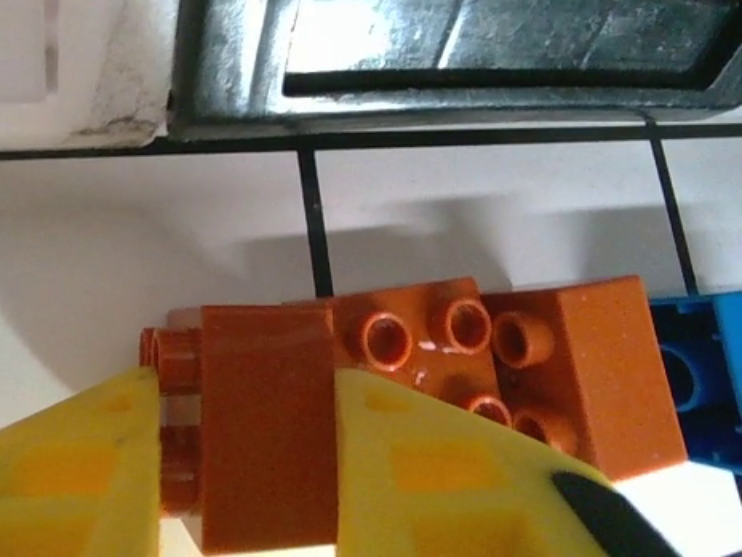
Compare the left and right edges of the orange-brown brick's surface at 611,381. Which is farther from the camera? Right.
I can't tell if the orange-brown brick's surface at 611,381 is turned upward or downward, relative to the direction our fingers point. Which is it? Up.
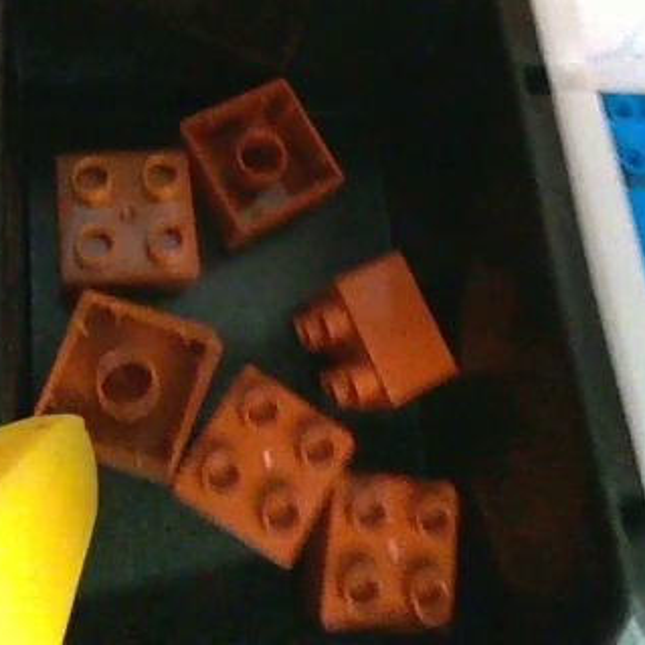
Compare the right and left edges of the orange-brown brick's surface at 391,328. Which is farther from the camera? Right.
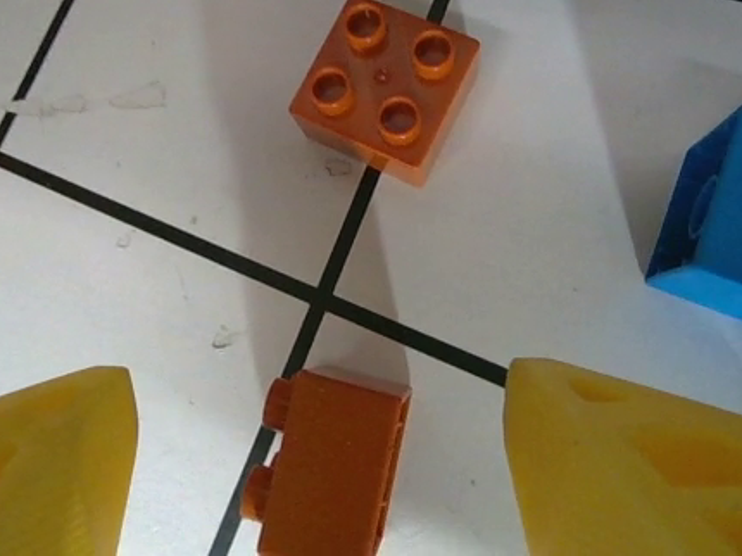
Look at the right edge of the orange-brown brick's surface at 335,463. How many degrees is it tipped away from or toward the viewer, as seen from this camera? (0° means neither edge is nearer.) Toward by 7°.
